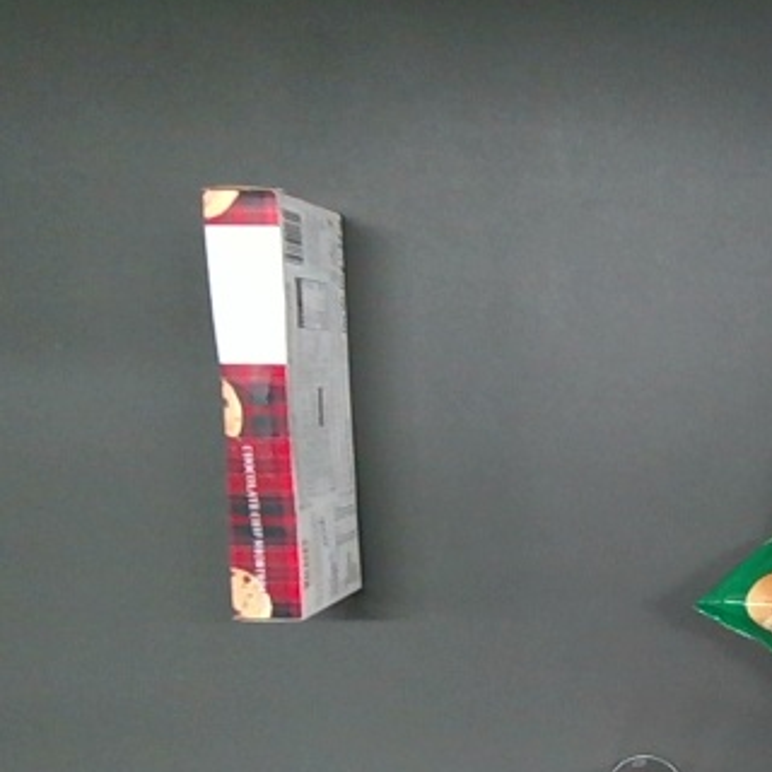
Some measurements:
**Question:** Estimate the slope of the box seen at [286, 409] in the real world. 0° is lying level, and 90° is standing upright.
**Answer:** 1 deg.

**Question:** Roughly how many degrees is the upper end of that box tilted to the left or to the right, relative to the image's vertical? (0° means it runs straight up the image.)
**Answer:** 4 deg left.

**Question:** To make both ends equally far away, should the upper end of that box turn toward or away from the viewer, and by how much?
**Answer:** Turn it 4 deg away from the viewer.

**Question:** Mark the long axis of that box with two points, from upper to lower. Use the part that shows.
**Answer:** [271, 188] and [301, 618]

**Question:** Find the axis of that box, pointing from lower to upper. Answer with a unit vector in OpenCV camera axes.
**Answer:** (-0.02, -1.00, -0.04)

